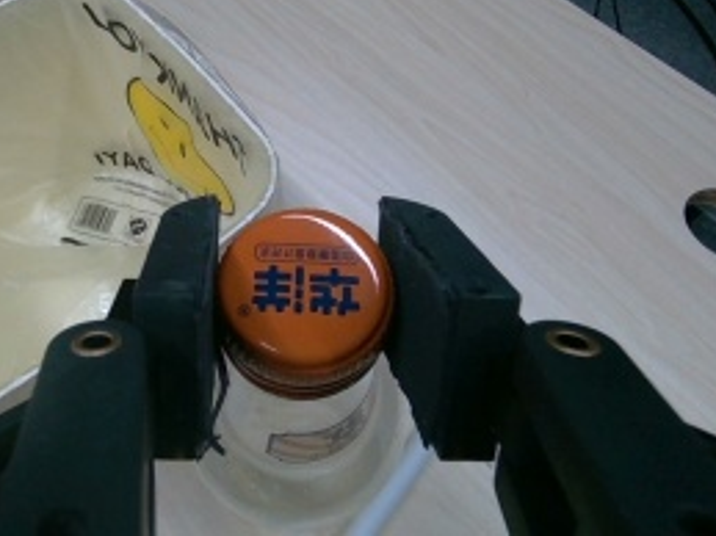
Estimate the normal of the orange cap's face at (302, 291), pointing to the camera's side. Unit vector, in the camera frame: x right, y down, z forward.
(0.12, -0.43, -0.89)
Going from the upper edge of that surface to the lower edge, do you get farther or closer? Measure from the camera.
closer
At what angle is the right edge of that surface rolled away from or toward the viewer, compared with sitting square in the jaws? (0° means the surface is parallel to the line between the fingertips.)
2 deg toward the viewer
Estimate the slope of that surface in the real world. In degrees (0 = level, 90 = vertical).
2 deg
